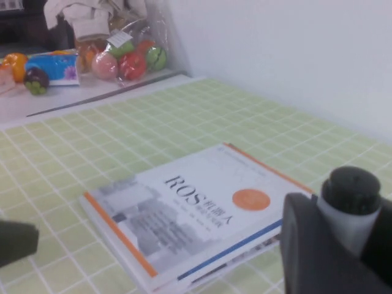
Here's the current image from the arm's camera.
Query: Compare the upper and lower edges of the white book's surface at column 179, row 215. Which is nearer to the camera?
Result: lower
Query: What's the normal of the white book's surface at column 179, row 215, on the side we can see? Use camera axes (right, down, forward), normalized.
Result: (0.02, -0.88, -0.48)
